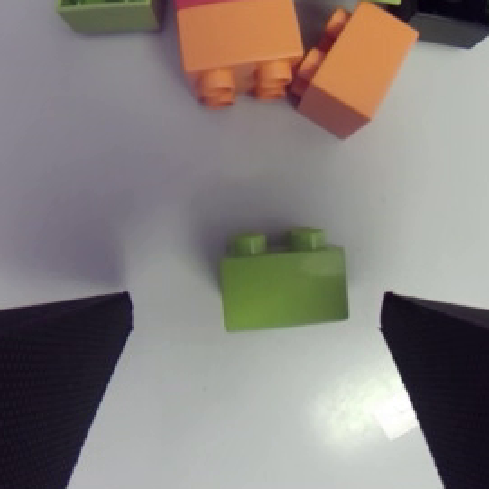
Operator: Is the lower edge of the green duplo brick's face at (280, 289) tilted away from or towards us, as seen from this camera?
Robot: away
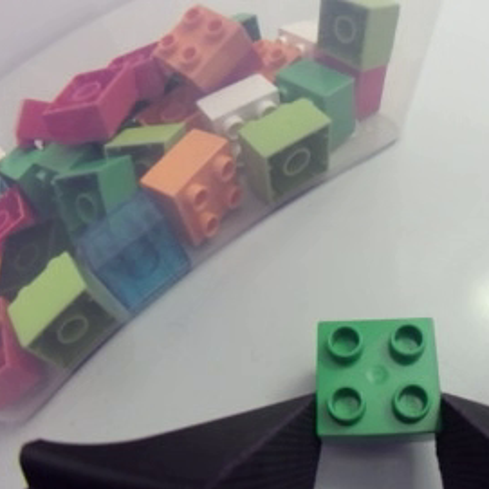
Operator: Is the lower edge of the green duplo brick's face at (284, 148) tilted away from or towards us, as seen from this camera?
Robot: away
